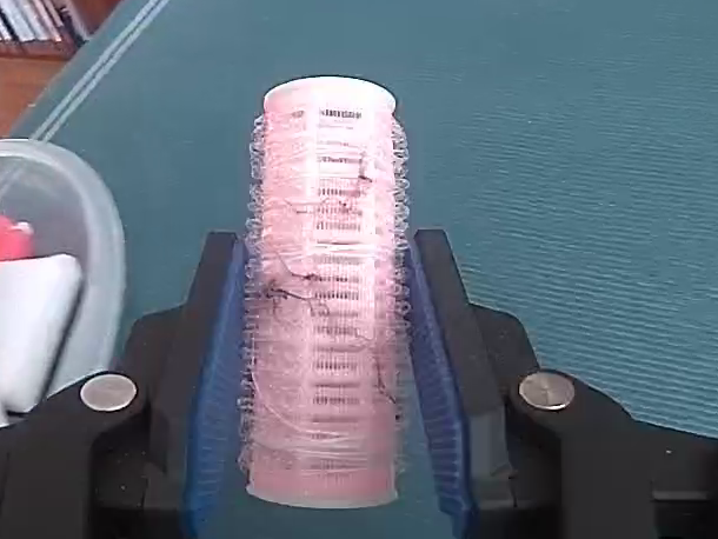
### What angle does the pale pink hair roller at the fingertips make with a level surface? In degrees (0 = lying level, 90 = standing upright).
21°

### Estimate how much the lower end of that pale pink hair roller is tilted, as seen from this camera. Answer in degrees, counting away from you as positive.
-12

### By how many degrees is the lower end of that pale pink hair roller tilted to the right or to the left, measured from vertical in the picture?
3° to the left

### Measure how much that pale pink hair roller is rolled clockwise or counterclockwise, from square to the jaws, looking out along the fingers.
4° clockwise

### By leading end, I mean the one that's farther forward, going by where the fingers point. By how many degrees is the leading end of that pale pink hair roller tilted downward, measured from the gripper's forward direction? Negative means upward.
-46

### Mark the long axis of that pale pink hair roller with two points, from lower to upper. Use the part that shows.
(313,509) and (335,76)

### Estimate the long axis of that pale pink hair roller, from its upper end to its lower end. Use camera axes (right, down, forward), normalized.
(-0.03, 0.97, -0.22)

